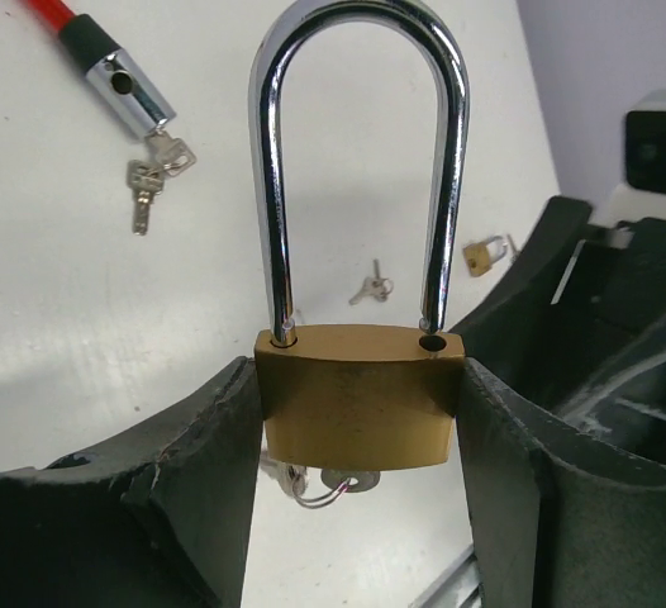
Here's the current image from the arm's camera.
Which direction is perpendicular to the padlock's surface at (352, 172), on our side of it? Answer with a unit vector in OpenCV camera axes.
[0.66, -0.15, -0.74]
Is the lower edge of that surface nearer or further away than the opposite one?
Nearer.
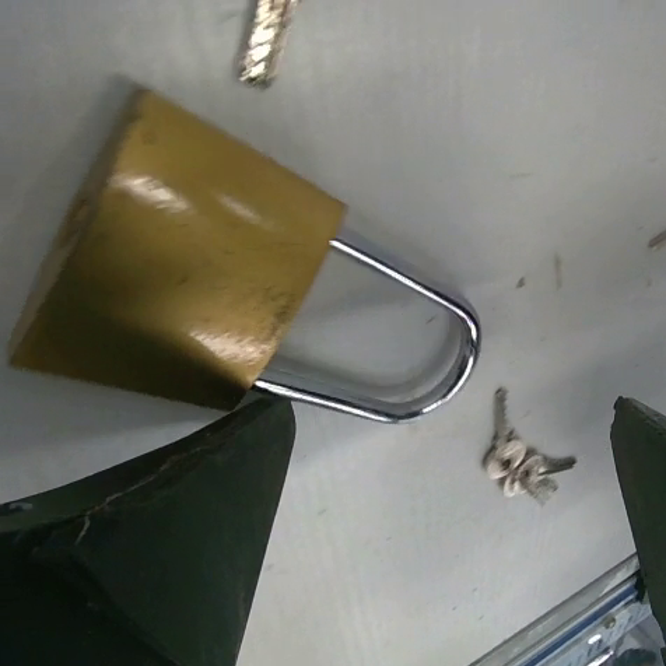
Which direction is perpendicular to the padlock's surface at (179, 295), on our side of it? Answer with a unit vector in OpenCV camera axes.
[0.34, 0.45, -0.82]
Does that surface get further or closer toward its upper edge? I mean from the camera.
Closer.
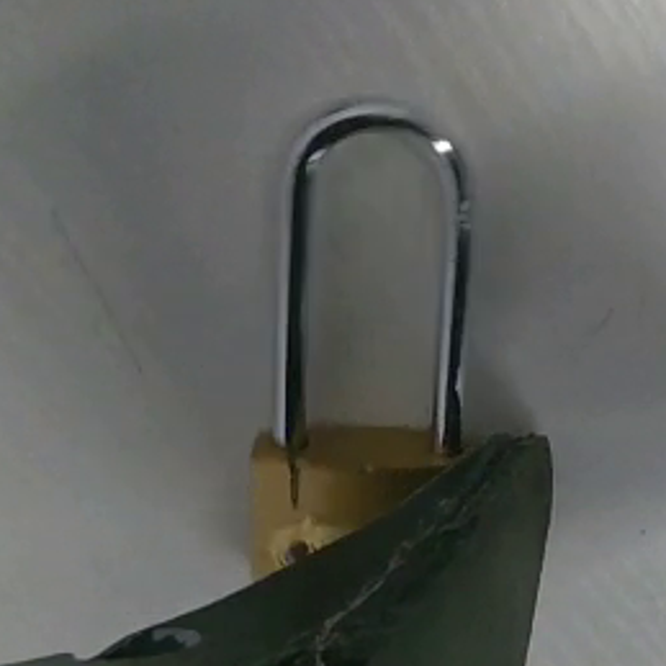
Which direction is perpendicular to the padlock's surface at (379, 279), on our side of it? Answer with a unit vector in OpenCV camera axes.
[-0.08, 0.37, -0.93]
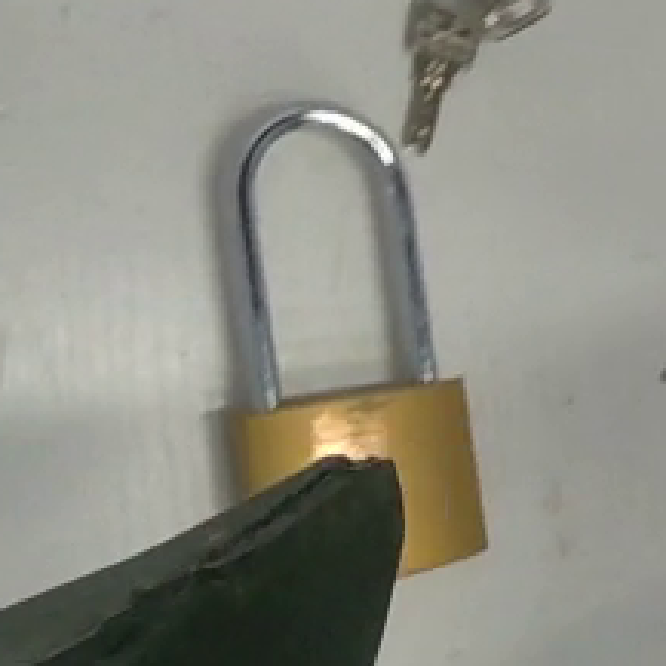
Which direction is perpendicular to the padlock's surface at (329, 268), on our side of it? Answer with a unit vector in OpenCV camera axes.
[0.41, -0.03, -0.91]
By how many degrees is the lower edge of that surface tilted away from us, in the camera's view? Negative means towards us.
-5
